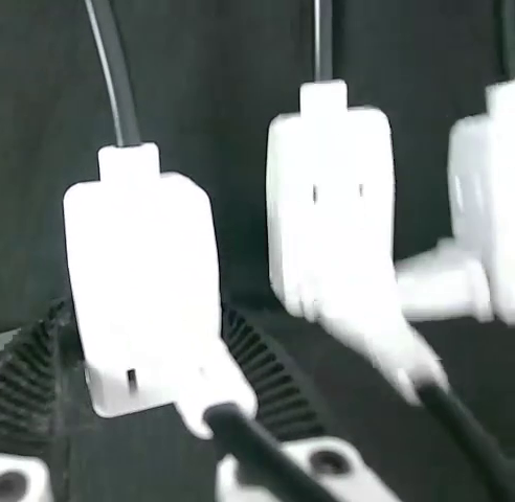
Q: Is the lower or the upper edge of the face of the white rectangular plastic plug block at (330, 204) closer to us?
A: upper
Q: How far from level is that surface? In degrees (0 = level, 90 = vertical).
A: 4°
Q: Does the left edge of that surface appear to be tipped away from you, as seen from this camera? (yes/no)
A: no
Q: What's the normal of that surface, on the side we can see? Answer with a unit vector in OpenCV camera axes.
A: x=0.09, y=0.29, z=-0.95
